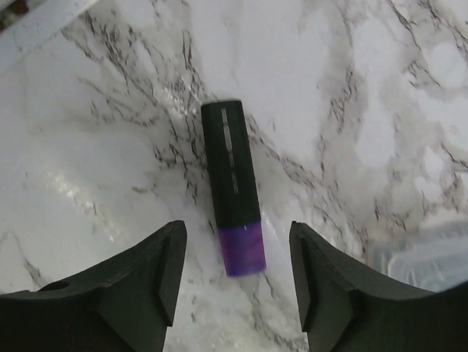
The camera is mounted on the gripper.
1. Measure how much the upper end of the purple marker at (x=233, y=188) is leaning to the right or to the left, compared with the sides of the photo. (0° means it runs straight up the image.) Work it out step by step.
Ends: upper (x=218, y=101); lower (x=247, y=274)
Result: left by 9 deg
